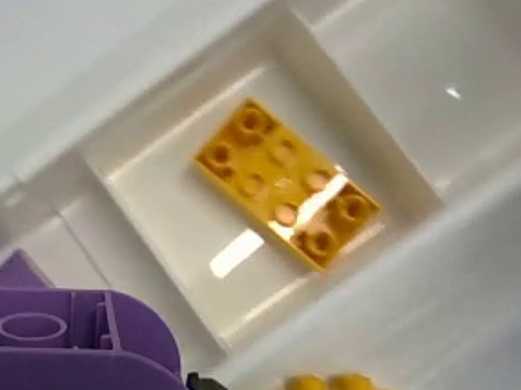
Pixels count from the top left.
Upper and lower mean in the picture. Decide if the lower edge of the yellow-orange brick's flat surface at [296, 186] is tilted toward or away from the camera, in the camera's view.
Toward

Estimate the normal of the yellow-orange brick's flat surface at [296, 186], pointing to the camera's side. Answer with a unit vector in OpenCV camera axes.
x=0.06, y=-0.16, z=-0.98

